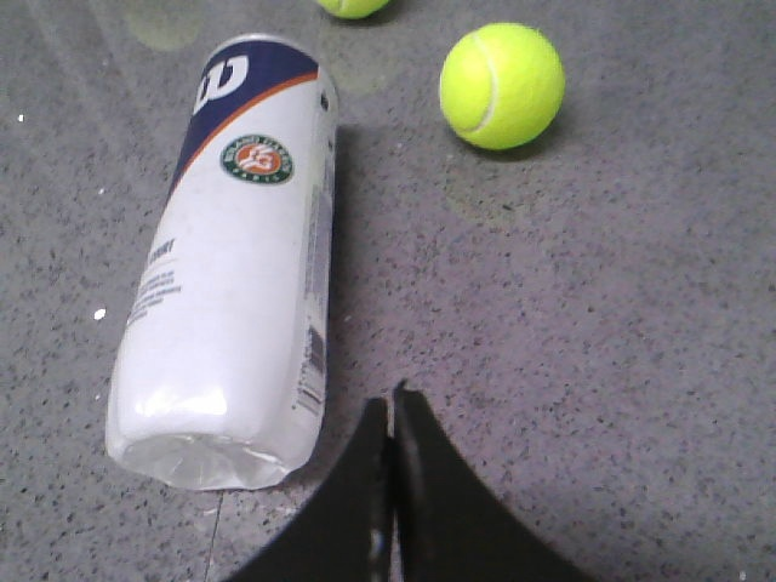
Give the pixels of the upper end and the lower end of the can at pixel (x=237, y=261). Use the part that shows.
(x=275, y=37) and (x=196, y=489)
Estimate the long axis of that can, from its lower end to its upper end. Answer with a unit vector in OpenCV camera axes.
[0.00, -0.84, 0.54]
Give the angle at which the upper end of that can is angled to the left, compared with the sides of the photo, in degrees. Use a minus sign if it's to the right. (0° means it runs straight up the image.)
-10
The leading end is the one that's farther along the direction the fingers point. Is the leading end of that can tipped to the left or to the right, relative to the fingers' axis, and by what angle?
2 degrees to the right
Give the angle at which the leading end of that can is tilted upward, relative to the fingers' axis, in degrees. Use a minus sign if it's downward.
35
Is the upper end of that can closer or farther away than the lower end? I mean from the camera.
farther away
